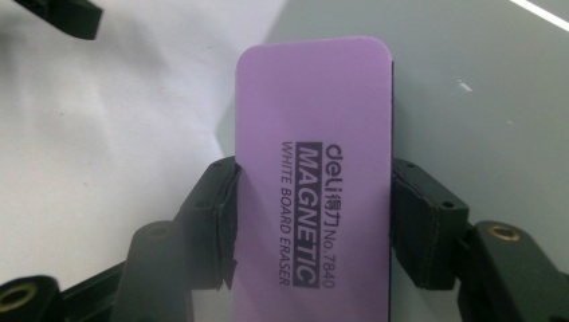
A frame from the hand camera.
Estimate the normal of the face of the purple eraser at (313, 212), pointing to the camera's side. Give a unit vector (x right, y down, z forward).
[-0.21, -0.03, -0.98]
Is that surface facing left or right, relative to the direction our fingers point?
Left.
